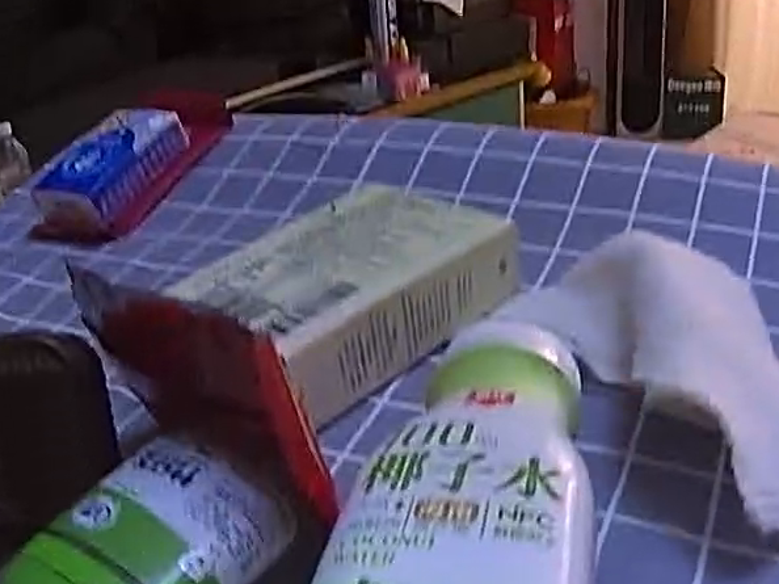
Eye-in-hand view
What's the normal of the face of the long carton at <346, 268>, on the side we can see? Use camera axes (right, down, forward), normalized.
(-0.12, -0.88, -0.47)

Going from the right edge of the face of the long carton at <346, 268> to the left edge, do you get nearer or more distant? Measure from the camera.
More distant

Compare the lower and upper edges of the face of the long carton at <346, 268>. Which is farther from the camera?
Upper

